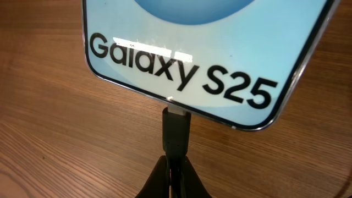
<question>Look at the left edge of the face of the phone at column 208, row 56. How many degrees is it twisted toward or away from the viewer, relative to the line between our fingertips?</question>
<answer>Away by 22°</answer>
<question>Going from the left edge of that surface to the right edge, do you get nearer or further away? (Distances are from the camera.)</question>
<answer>Nearer</answer>
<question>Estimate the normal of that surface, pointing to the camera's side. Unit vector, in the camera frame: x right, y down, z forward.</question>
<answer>(-0.37, 0.29, -0.88)</answer>
